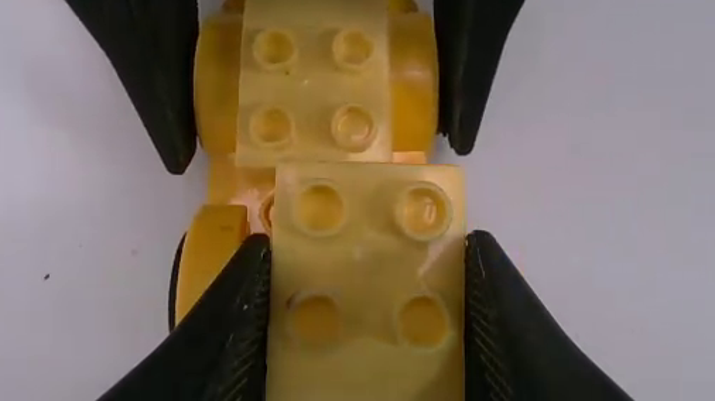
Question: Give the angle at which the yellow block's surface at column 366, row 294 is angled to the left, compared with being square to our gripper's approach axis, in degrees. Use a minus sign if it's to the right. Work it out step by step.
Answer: Normal (right, down, forward): (-0.01, -0.04, -1.00)
Fingers: (0.00, -0.64, 0.77)
Result: 0

